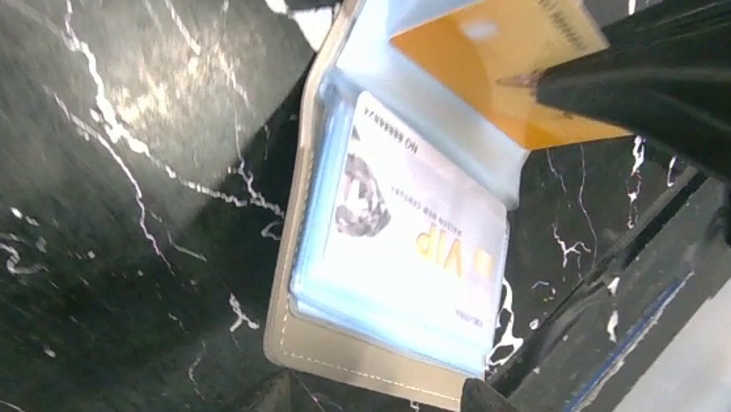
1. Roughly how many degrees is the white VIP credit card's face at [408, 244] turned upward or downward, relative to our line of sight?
3° up
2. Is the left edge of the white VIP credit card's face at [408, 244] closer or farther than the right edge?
closer
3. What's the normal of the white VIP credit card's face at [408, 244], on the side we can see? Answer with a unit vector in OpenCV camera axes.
x=0.71, y=-0.09, z=-0.70
